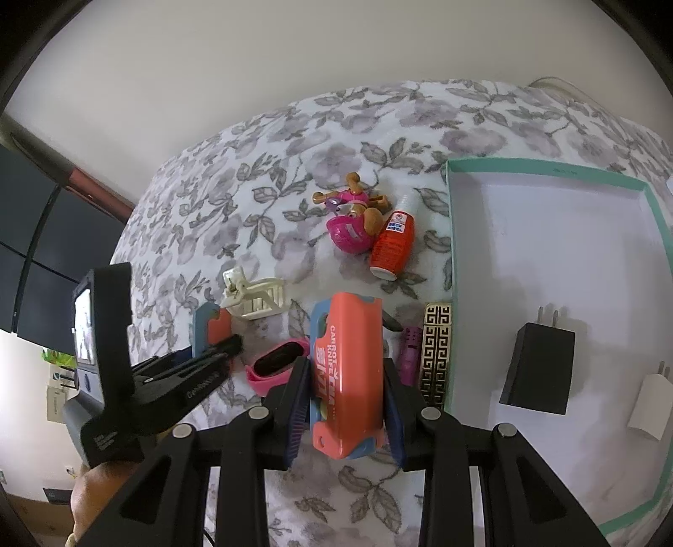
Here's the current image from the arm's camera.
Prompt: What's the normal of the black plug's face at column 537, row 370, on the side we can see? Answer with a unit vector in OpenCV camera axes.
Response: [-0.40, -0.44, -0.80]

